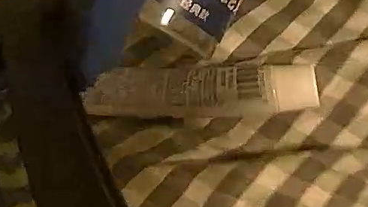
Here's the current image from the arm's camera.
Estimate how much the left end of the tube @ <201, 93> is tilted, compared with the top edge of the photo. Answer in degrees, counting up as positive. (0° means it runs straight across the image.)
-2
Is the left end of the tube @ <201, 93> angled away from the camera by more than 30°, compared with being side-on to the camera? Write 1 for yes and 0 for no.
0
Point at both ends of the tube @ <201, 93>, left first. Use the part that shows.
<82, 91> and <319, 82>
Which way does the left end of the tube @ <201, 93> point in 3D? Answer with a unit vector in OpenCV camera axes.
x=-0.95, y=0.06, z=0.29
